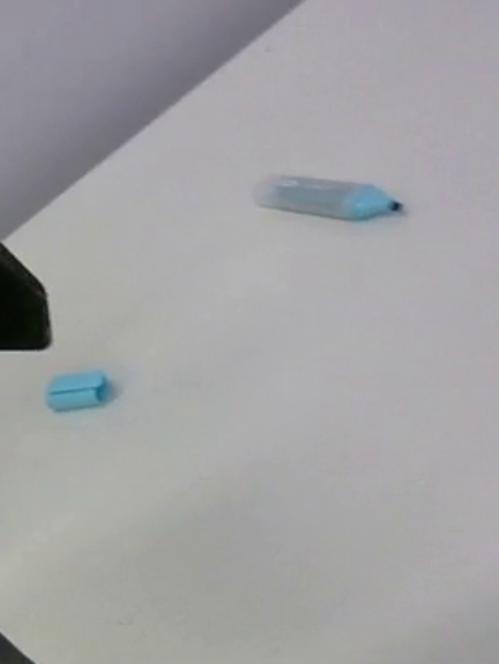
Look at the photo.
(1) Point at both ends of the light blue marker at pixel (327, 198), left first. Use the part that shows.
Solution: (256, 188) and (403, 208)
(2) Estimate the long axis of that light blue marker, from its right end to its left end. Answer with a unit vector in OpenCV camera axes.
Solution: x=-0.69, y=-0.29, z=0.66
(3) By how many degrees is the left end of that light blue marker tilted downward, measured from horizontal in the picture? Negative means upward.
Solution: -8
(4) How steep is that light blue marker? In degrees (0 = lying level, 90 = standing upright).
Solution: 3°
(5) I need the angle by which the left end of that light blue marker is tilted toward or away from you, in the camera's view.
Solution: Away by 41°
